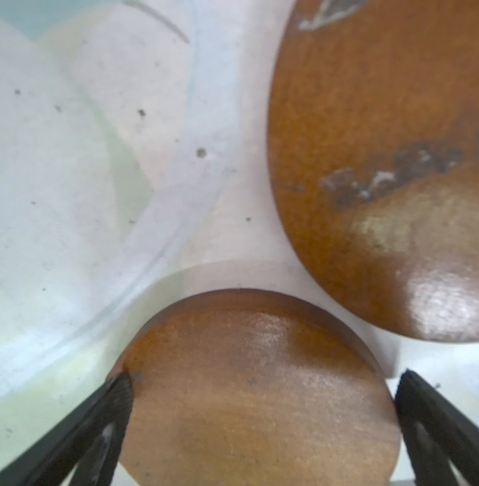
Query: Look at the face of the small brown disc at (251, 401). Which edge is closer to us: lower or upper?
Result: upper
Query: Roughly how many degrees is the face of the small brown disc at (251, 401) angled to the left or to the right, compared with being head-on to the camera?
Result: left by 10°
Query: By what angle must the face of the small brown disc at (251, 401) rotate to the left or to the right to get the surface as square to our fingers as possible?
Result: turn it right by 4°
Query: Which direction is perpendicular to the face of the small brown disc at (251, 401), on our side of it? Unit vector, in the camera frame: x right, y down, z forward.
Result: (-0.17, 0.32, -0.93)
